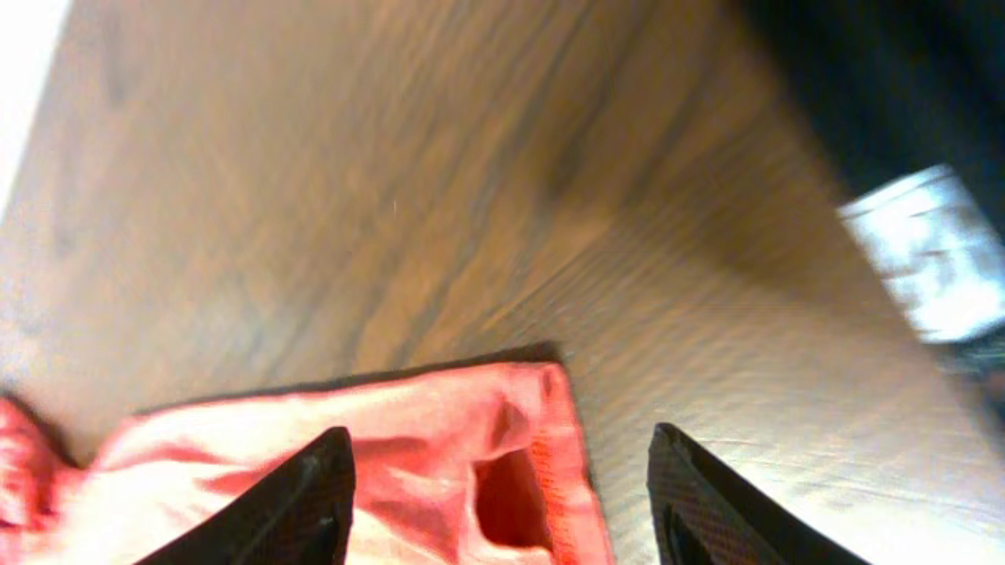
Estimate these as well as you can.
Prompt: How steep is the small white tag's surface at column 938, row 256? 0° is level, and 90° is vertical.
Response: 1°

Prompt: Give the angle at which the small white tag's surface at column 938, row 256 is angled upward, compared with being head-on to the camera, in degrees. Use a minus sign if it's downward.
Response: -2

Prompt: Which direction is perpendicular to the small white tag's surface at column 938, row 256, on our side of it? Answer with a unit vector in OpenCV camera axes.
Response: [-0.51, 0.08, -0.86]

